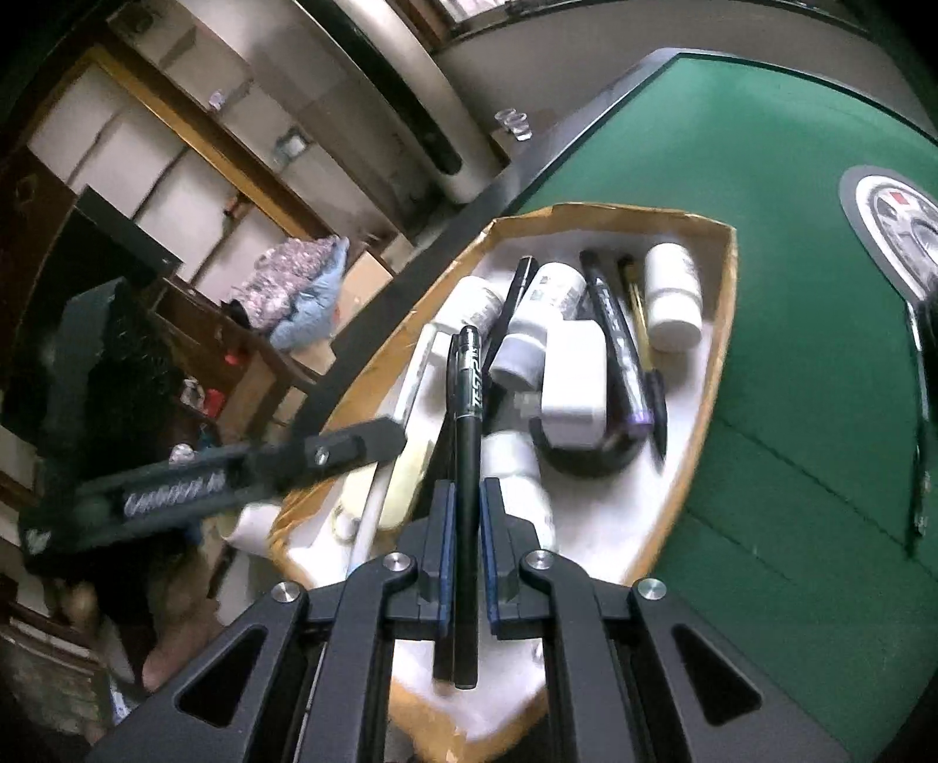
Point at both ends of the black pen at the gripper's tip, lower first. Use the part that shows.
(x=464, y=688) and (x=469, y=325)
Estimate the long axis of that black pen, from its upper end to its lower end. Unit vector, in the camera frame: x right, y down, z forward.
x=-0.01, y=0.89, z=-0.45
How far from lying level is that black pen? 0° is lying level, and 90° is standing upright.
3 degrees
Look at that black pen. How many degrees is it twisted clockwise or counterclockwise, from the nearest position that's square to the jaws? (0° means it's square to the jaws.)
clockwise by 1 degree
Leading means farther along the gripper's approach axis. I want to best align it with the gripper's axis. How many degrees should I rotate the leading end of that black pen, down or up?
turn it down by 50 degrees
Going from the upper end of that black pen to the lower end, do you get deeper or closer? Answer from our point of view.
closer
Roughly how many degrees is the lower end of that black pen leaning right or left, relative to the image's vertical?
left by 1 degree
